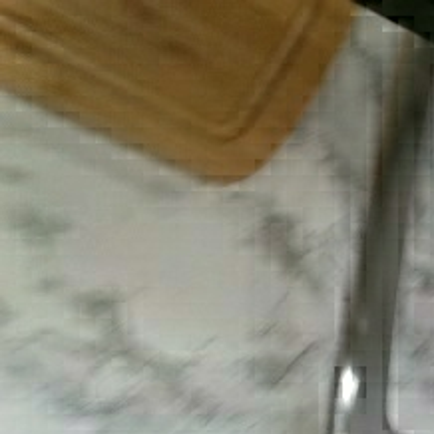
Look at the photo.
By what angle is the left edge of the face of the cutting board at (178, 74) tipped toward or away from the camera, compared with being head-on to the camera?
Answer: 15 deg toward
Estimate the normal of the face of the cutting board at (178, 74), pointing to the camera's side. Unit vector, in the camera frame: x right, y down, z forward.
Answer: x=0.29, y=-0.07, z=-0.96
